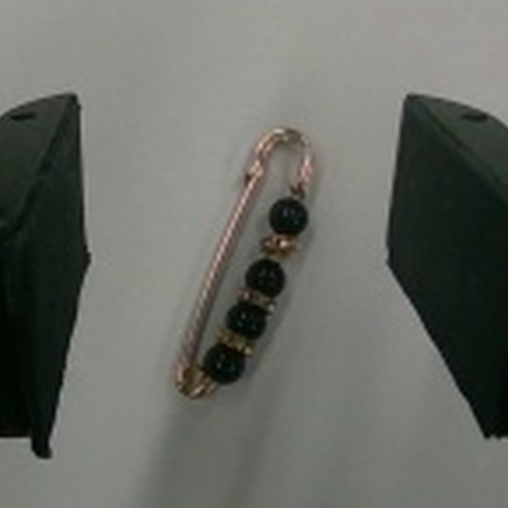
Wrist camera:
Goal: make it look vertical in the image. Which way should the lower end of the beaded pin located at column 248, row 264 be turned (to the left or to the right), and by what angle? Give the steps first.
Ends: lower column 198, row 400; upper column 297, row 131
Result: Turn it 20° to the right

